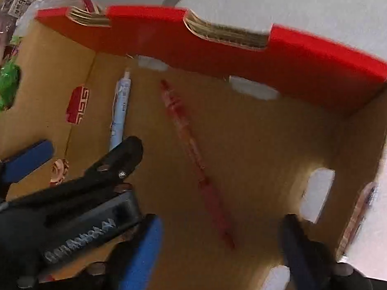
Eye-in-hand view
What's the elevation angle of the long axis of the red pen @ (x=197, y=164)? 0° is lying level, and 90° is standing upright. 0 deg
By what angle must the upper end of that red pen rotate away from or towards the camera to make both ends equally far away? turn it towards the camera by 8 deg
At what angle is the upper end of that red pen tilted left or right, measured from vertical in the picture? left by 22 deg
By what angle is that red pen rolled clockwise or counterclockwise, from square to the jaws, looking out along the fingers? counterclockwise by 25 deg
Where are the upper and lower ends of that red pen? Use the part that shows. (x=164, y=79) and (x=233, y=248)
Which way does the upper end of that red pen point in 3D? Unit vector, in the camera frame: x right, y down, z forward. [-0.37, -0.91, 0.19]
